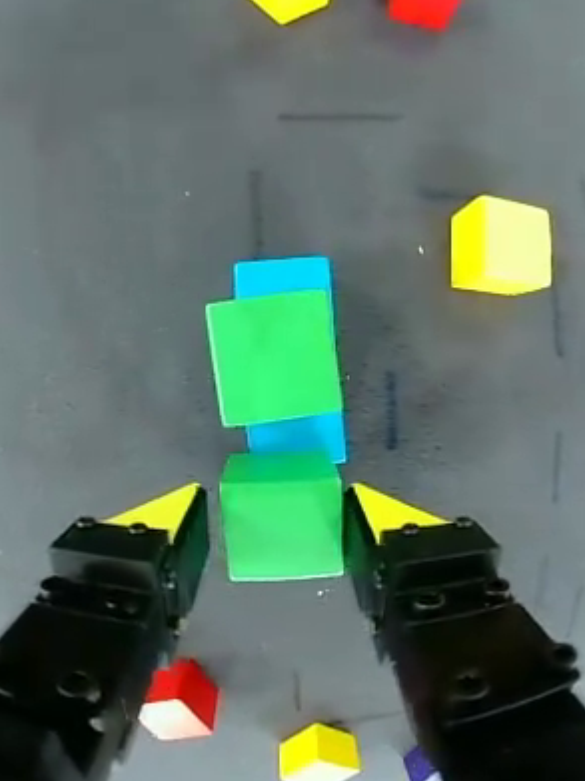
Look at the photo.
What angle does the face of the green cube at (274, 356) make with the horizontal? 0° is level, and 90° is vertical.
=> 1 deg.
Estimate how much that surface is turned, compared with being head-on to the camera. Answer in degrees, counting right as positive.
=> 0
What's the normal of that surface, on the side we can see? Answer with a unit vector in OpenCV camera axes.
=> [0.05, 0.14, -0.99]
